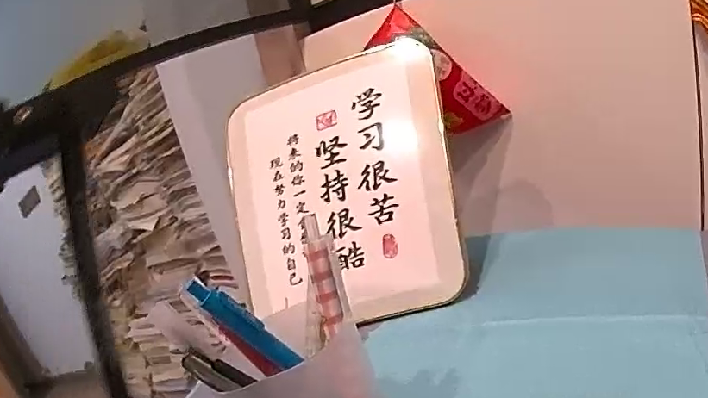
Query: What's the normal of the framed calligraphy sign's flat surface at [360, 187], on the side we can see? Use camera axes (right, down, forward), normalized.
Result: (-0.35, -0.15, -0.92)
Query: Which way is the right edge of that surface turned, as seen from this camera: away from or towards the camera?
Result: Towards the camera.
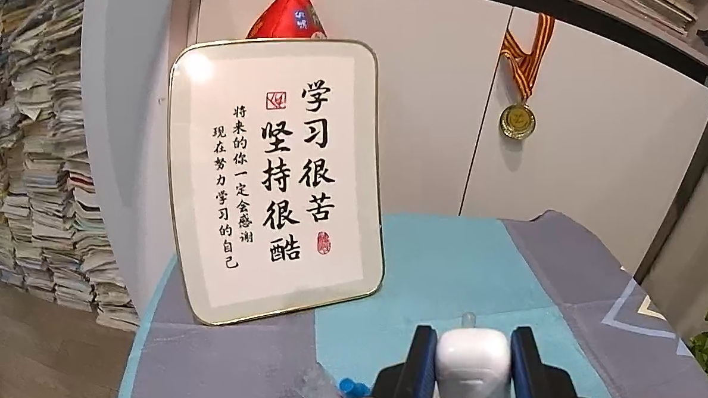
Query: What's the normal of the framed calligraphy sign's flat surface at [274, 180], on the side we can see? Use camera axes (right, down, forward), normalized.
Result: (0.28, 0.06, -0.96)
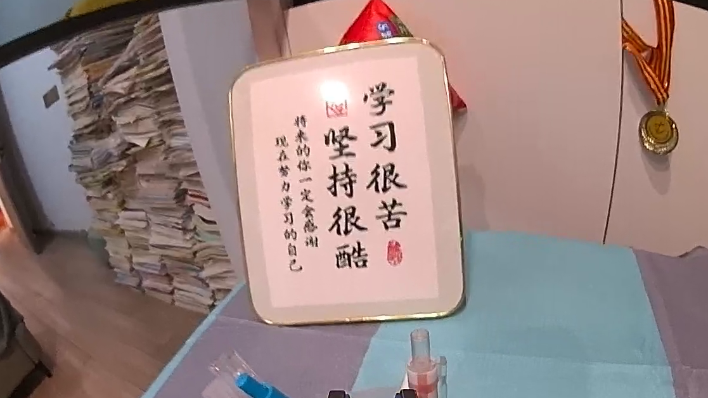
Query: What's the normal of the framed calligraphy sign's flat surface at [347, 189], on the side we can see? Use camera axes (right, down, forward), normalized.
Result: (-0.17, -0.01, -0.99)
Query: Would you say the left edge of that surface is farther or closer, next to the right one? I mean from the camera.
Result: Farther.
